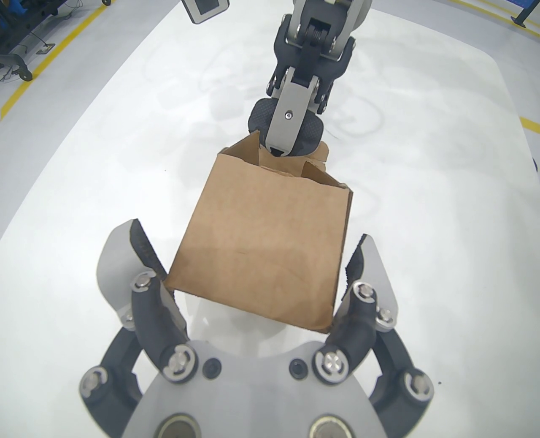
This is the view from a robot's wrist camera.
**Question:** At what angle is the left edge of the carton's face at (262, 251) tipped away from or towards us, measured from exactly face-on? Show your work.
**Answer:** Normal (right, down, forward): [0.11, -0.30, -0.95]
Result: Towards by 4 deg

